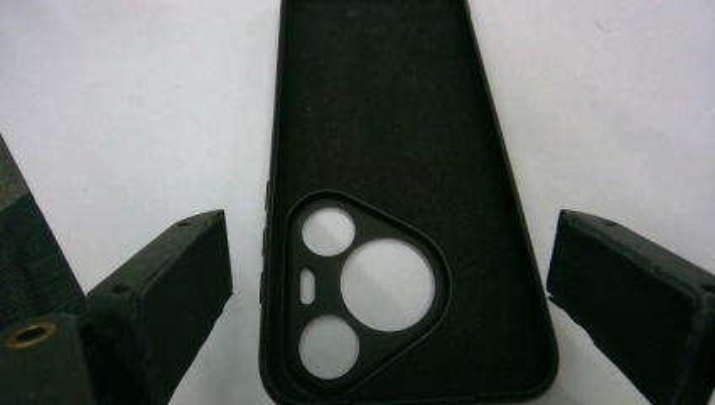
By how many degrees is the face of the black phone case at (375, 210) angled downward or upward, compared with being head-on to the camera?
23 deg up.

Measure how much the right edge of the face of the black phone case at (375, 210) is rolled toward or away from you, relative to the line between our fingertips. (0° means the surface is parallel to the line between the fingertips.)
2 deg toward.

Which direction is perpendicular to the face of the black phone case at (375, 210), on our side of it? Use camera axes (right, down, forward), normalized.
x=-0.03, y=-0.41, z=-0.91

